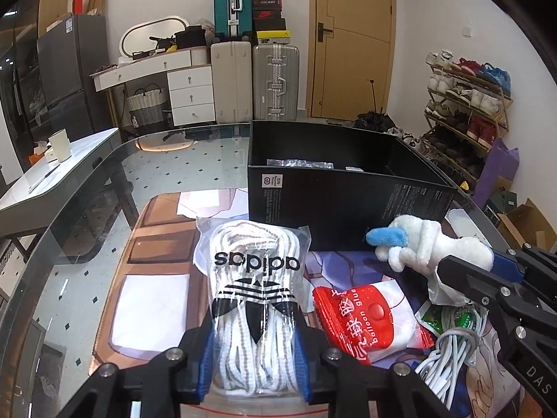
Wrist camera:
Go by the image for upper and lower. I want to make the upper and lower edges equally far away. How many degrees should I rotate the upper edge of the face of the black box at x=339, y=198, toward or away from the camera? turn it away from the camera by 35 deg
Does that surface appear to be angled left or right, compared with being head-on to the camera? right
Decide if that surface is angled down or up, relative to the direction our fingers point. down
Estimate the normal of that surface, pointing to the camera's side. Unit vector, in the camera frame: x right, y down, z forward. [0.08, 0.59, -0.81]
